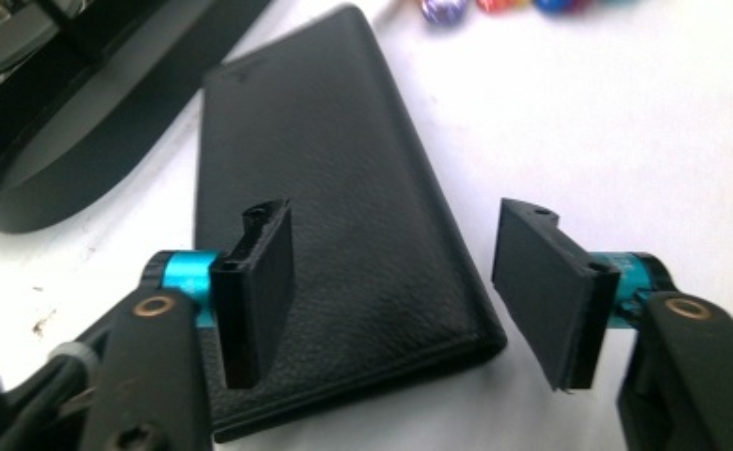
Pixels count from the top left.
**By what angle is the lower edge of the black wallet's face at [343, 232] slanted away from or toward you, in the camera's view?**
33 degrees toward.

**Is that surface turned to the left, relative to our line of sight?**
Yes.

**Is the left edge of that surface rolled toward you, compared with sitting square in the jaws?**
No.

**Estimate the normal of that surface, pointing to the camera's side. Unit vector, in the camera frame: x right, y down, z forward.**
(-0.32, -0.52, -0.80)

